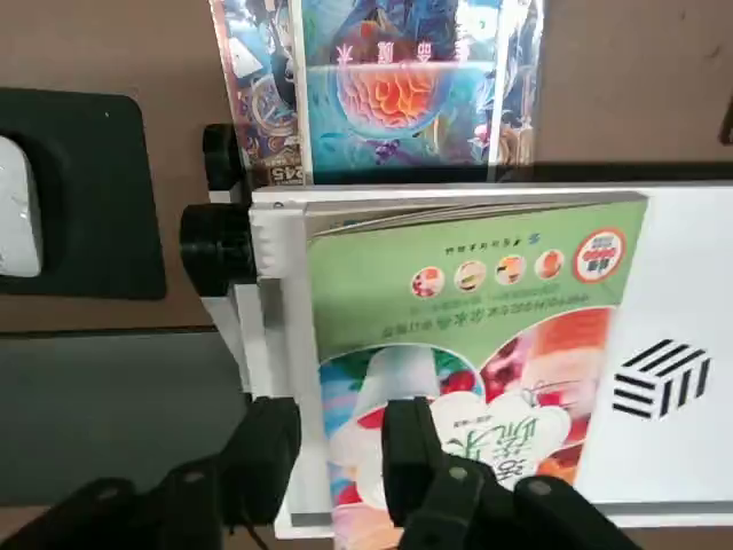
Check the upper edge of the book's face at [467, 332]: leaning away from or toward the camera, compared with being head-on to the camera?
Toward.
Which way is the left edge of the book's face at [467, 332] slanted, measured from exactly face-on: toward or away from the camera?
Toward.
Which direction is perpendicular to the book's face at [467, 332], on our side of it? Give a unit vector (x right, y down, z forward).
(0.24, 0.42, -0.88)
